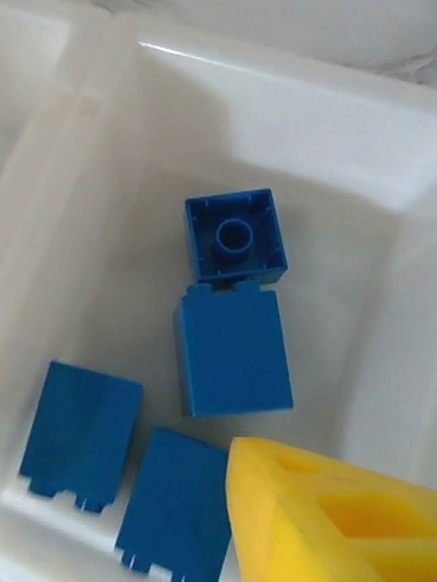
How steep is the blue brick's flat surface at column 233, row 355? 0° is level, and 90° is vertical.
3 deg

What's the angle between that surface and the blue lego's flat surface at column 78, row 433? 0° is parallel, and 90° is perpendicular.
1 deg

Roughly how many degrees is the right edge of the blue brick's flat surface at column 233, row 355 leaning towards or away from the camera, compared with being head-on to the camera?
away by 9 deg

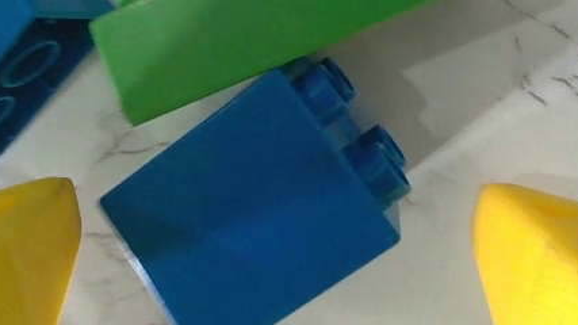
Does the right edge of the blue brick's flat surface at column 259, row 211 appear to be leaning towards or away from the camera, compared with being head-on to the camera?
towards

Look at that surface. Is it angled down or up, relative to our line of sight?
down

